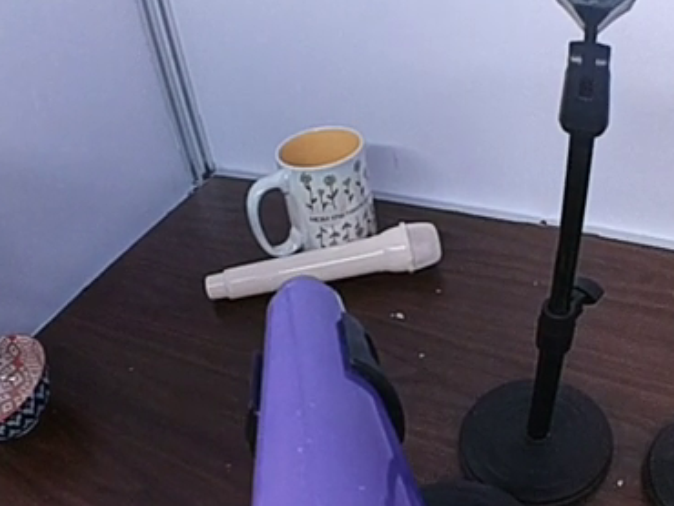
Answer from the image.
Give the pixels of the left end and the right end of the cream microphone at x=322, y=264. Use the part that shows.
x=205, y=287 and x=440, y=241
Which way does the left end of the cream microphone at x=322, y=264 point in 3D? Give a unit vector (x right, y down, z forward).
(-0.98, 0.19, 0.10)
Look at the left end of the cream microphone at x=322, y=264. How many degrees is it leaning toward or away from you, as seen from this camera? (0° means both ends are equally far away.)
8° away.
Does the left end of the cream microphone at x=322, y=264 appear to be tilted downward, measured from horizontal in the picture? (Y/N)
Y
